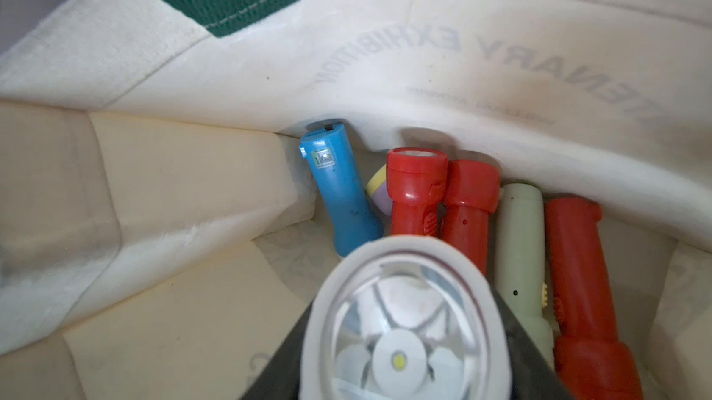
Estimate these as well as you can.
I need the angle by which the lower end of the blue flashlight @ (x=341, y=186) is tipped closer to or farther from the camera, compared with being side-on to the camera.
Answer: 24 degrees farther
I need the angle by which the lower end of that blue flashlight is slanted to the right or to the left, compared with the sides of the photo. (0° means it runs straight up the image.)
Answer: 19 degrees right
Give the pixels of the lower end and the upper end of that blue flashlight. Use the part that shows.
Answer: (x=362, y=247) and (x=320, y=127)
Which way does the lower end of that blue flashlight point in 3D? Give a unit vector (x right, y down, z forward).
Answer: (0.32, 0.84, 0.44)
